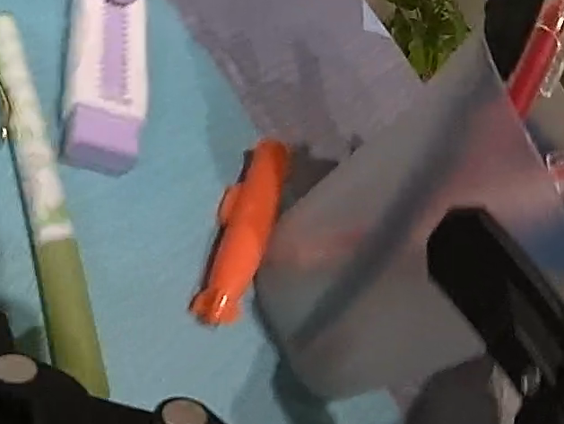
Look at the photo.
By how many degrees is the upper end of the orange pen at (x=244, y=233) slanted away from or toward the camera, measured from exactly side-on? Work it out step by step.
Ends: upper (x=273, y=139); lower (x=209, y=324)
Axis, lower to upper (right, down, forward): [0.22, -0.76, 0.61]
Result: 36 degrees away
